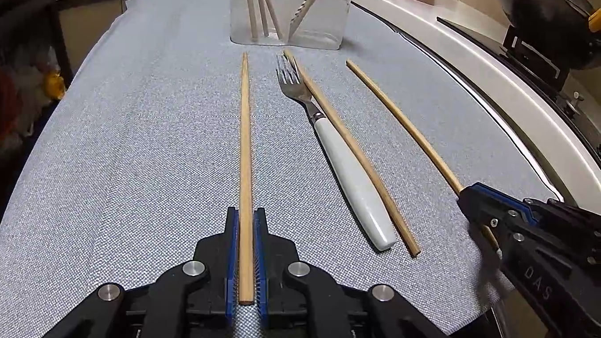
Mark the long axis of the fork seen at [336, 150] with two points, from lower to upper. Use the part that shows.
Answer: [390, 247] and [274, 57]
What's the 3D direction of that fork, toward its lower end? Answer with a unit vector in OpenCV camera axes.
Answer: (0.30, 0.68, -0.66)
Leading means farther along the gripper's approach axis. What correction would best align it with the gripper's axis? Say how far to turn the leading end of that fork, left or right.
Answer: turn it right by 10°
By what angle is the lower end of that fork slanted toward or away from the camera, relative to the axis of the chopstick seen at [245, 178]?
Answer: away by 3°
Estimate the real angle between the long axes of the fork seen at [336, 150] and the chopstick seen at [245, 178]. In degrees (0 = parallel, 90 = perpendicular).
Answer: 9°
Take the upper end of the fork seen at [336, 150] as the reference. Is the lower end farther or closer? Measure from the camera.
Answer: closer
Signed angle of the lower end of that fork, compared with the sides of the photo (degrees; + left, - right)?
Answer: -31
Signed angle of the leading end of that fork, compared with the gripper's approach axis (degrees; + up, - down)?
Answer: 24
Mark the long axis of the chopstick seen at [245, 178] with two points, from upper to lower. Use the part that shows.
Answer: [245, 52] and [246, 304]
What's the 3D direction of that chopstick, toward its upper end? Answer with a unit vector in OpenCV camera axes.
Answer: (-0.15, -0.71, 0.68)
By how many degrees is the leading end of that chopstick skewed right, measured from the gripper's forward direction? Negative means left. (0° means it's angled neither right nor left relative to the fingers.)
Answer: 0
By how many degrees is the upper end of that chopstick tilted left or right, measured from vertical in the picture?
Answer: 0°
